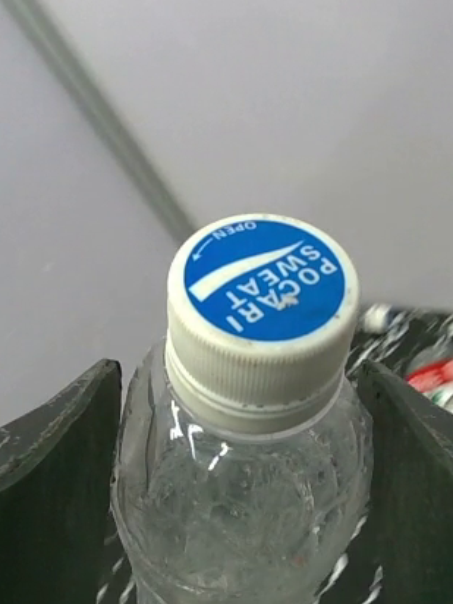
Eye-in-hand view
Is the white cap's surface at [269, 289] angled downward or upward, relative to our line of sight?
Upward.

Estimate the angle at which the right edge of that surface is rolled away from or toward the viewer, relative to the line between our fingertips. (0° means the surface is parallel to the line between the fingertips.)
Away from the viewer by 1°.

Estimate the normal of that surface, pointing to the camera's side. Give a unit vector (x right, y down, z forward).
[-0.02, -0.68, -0.73]

